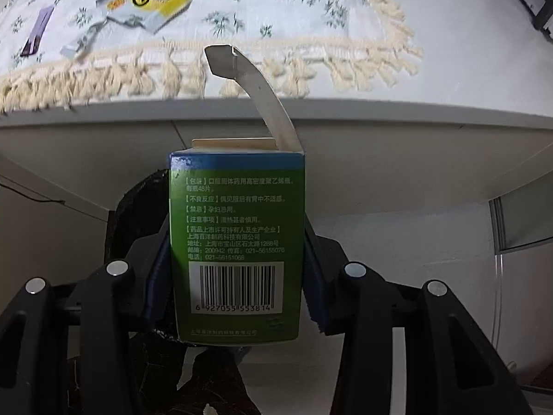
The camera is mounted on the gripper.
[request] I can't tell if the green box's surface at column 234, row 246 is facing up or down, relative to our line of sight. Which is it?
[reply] down
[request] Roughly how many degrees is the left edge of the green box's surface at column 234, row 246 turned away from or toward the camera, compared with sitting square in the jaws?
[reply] 0 deg
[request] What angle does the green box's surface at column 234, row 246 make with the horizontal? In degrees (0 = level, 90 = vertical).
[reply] 17 deg
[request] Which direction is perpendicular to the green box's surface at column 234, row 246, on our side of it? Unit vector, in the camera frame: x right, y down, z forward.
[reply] [0.13, 0.10, -0.99]
